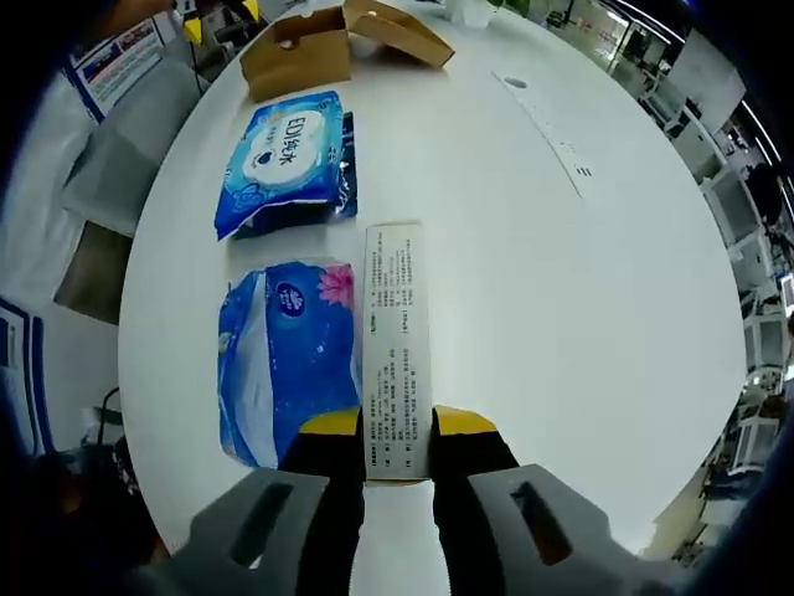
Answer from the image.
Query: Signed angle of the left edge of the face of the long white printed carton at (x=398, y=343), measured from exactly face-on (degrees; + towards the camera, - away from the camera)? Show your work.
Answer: Normal (right, down, forward): x=-0.06, y=-0.37, z=-0.93
Result: -3
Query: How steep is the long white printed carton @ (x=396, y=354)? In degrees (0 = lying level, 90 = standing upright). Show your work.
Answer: Ends: upper (x=391, y=223); lower (x=402, y=482)
Axis, lower to upper (right, down, forward): x=-0.04, y=-0.93, z=0.38
Up: x=-0.01, y=-0.27, z=-0.96
Result: 6 degrees
